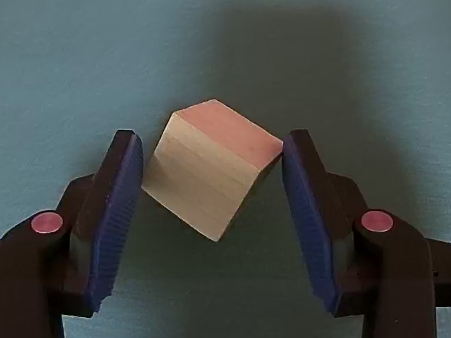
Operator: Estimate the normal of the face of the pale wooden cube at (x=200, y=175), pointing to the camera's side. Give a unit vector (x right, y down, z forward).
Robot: x=-0.37, y=0.29, z=-0.88
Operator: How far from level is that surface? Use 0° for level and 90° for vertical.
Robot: 50°
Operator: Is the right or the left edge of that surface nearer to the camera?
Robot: right
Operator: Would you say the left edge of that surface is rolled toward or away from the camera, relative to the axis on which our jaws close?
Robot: away
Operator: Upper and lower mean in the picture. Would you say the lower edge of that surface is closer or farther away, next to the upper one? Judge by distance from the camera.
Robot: farther away
